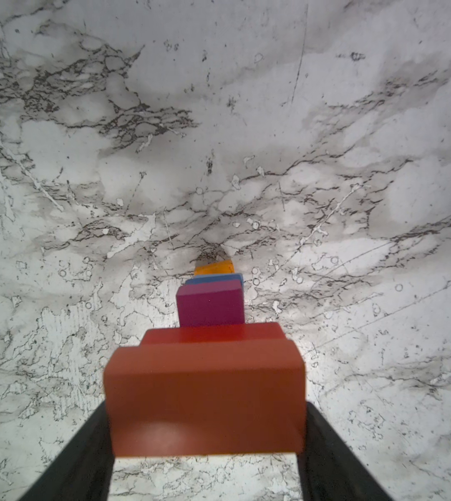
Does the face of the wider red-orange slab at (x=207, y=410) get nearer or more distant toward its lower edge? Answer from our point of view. More distant
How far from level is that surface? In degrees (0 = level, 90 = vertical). 1 deg
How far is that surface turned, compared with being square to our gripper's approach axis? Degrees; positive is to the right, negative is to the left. -3
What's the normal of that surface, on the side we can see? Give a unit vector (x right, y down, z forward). x=0.03, y=0.17, z=-0.98
